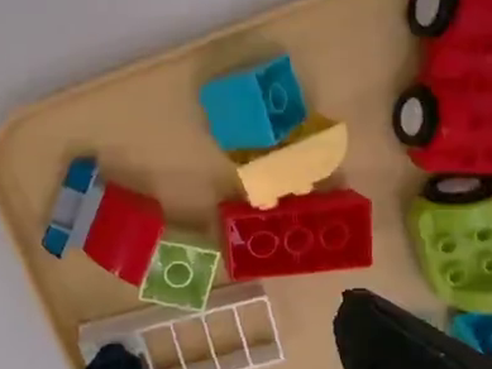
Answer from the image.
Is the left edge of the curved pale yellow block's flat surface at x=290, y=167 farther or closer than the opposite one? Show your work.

Normal (right, down, forward): [0.25, 0.30, -0.92]
Result: Closer

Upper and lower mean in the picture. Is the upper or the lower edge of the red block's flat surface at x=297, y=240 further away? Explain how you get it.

Normal (right, down, forward): [0.24, 0.26, -0.93]
Result: Lower

